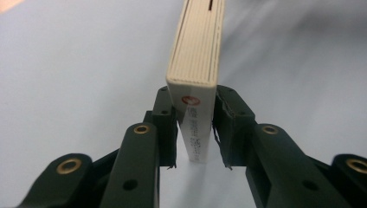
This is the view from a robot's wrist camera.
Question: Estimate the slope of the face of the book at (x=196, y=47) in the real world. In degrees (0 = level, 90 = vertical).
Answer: 6 degrees.

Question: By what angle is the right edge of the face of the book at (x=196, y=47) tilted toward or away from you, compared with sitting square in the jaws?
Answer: 4 degrees toward me.

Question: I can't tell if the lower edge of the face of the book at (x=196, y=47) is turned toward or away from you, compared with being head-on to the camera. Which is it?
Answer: Toward me.

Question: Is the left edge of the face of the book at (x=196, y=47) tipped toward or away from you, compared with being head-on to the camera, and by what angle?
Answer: 1 degree away from me.

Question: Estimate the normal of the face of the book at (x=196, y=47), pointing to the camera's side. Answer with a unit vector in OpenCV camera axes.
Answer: (-0.07, -0.37, -0.92)

